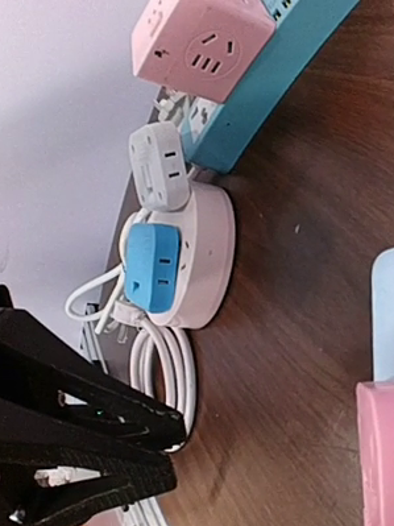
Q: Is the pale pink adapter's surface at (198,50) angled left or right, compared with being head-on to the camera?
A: Right.
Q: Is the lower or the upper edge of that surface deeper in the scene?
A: Lower.
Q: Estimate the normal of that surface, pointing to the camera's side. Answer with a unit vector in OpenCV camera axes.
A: (0.22, 0.78, -0.58)
